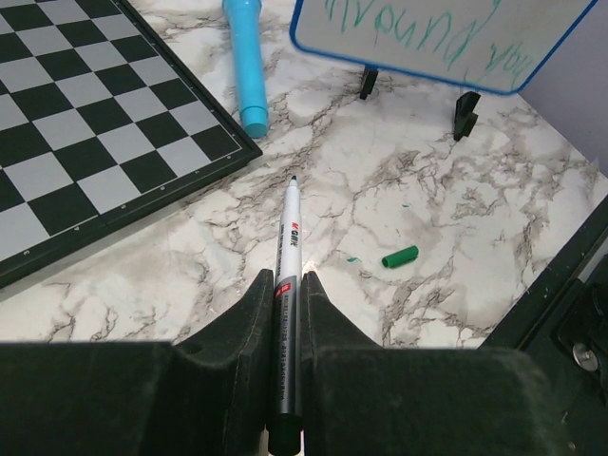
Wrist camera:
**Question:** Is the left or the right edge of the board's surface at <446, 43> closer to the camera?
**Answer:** Left

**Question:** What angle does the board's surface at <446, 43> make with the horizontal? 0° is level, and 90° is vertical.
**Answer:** 83 degrees

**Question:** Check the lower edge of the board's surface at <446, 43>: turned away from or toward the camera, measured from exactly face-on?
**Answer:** Away

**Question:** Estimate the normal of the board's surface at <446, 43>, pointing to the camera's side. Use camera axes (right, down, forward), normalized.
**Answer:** [0.14, 0.81, -0.56]

